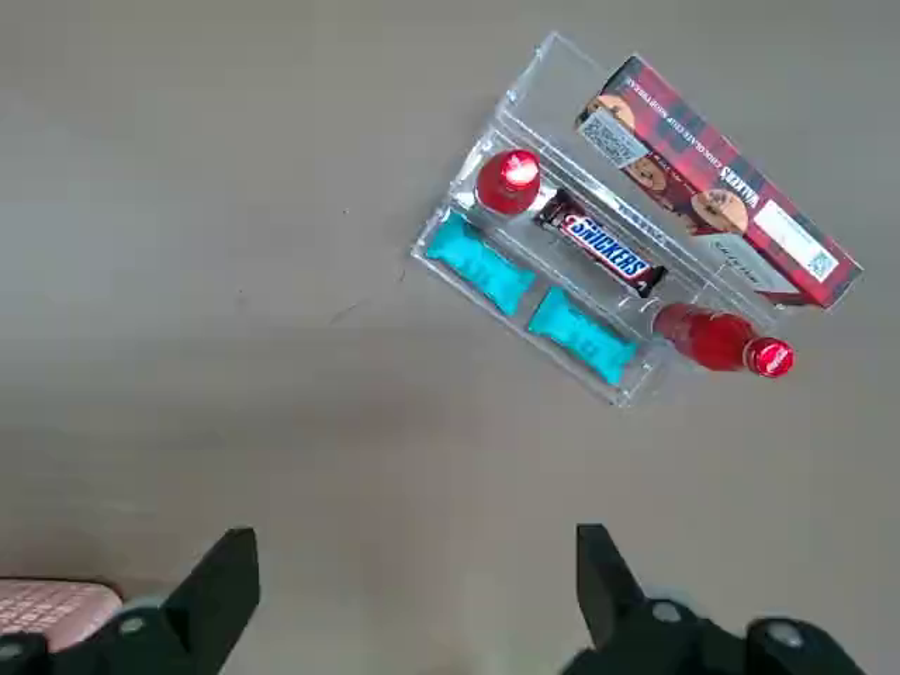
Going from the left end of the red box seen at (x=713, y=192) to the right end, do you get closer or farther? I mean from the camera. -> Farther
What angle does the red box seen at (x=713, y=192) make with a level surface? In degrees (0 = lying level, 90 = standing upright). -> 0°
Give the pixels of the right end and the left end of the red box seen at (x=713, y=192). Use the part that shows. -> (x=838, y=300) and (x=597, y=92)
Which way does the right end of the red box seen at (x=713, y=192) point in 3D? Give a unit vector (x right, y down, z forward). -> (0.79, 0.61, 0.09)
